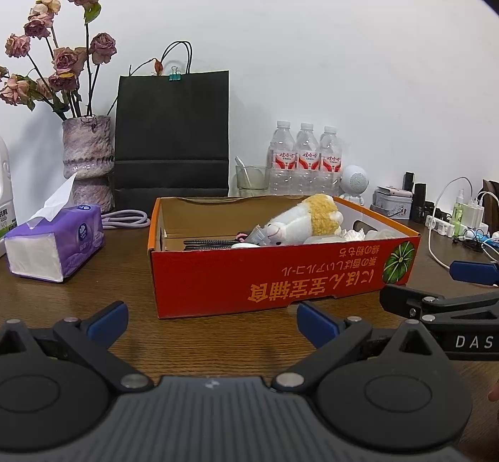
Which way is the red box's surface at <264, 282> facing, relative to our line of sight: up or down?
Down.
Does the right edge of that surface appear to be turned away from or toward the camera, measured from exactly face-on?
Away.
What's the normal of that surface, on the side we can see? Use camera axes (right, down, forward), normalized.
[0.25, 0.35, -0.90]
